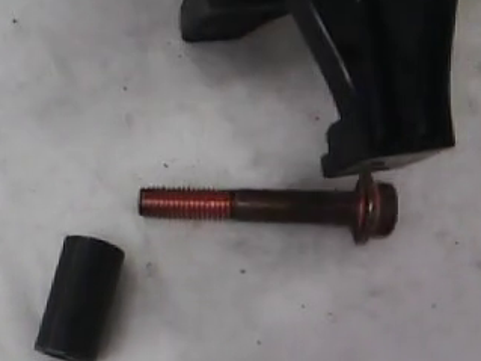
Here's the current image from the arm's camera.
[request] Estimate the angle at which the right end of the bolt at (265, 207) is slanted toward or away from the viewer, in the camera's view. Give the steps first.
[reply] Ends: right (397, 213); left (139, 201)
Axis, left to right (right, down, forward): x=1.00, y=0.05, z=0.00
Result: Away by 2°.
